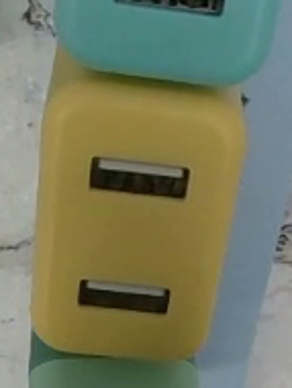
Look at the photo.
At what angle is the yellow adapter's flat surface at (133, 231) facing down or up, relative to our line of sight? down by 28 degrees
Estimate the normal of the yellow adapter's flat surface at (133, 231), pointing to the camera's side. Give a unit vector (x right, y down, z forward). [-0.02, 0.43, -0.90]
